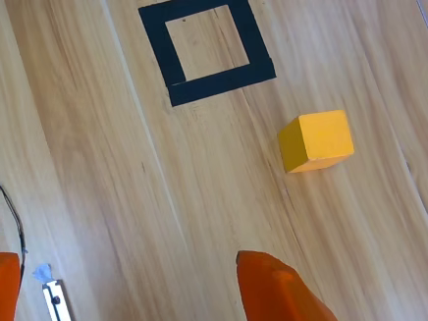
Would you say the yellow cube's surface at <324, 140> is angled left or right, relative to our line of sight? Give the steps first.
Normal (right, down, forward): (0.24, -0.27, -0.93)
Result: Right

